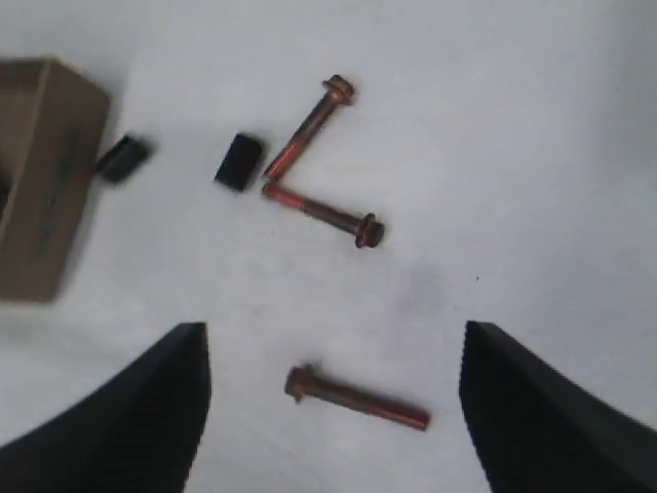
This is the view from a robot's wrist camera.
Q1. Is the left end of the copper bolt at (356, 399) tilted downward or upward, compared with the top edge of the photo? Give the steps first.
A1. Ends: left (287, 378); right (428, 422)
Result: Up

